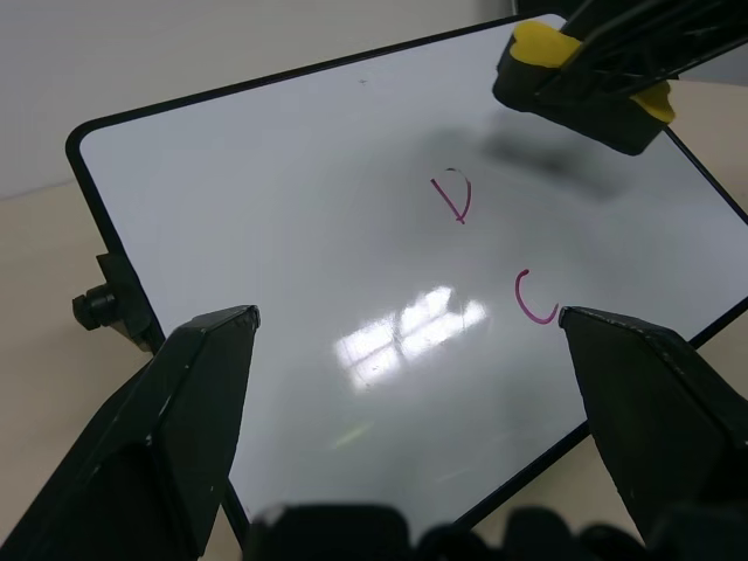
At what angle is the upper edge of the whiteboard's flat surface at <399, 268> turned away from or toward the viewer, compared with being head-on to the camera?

27° away from the viewer

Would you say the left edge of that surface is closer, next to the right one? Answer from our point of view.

yes

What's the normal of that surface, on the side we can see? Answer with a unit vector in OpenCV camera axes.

x=0.19, y=-0.42, z=-0.89

